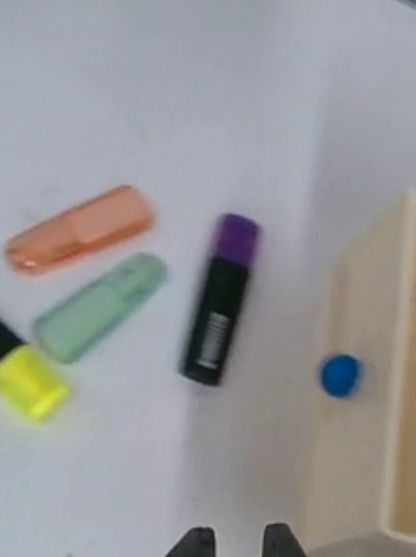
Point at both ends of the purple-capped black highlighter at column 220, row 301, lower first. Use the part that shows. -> column 199, row 382 and column 243, row 217
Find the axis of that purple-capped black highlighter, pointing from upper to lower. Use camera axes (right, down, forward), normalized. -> x=-0.24, y=0.85, z=-0.47
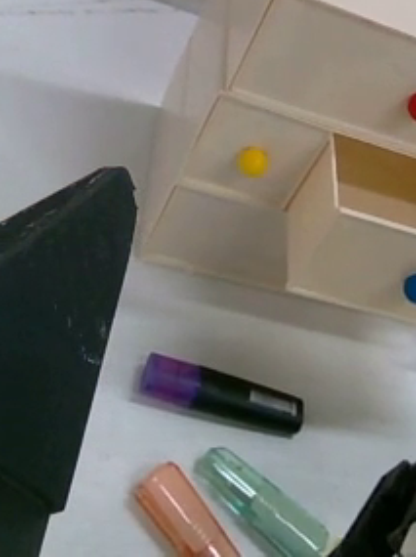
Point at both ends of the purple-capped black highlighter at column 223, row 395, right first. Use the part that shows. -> column 303, row 418 and column 142, row 372
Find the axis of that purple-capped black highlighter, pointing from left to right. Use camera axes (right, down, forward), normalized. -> x=0.92, y=0.32, z=0.22
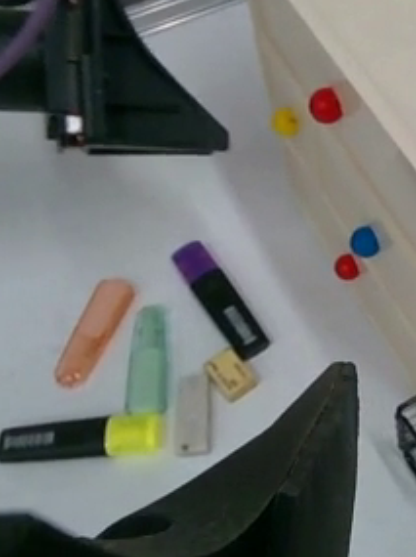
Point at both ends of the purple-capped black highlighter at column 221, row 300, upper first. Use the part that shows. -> column 183, row 246 and column 258, row 353
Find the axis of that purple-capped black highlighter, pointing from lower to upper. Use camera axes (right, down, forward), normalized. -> x=-0.49, y=-0.71, z=0.51
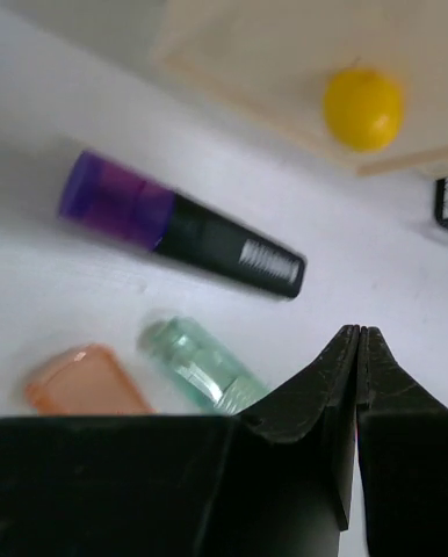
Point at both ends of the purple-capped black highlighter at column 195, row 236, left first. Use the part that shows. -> column 66, row 181 and column 303, row 282
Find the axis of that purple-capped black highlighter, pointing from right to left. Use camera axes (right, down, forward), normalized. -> x=-0.81, y=-0.31, z=-0.50
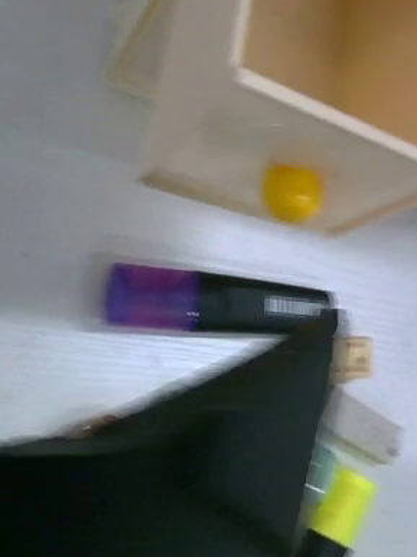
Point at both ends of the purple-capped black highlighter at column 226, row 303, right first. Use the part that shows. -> column 332, row 308 and column 104, row 298
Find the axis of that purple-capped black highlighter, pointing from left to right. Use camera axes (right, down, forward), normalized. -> x=0.92, y=0.08, z=0.38
